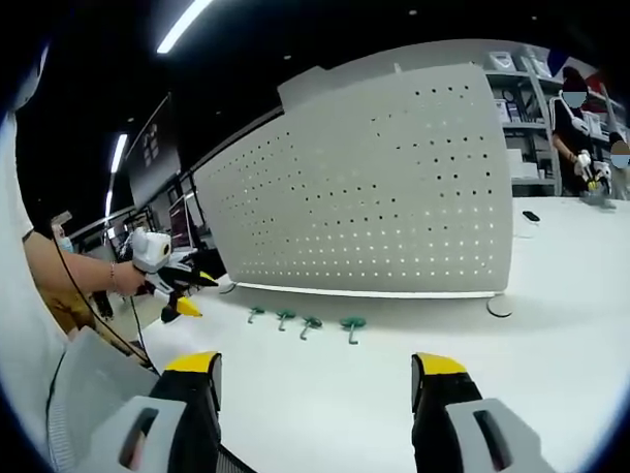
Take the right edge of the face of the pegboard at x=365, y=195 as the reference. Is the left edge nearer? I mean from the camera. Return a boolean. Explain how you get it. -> Normal (right, down, forward): x=-0.50, y=0.35, z=-0.79
Result: false
